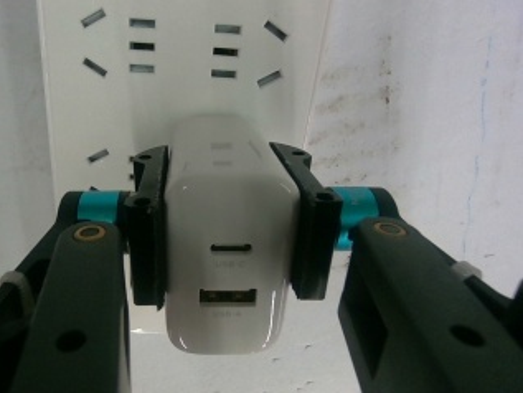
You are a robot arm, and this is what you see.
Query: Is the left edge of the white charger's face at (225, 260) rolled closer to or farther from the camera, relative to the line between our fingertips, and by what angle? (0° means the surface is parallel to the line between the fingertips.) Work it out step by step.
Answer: Normal (right, down, forward): x=0.18, y=0.35, z=-0.92
Line between the fingertips: x=0.98, y=0.00, z=0.20
Result: Farther by 1°.
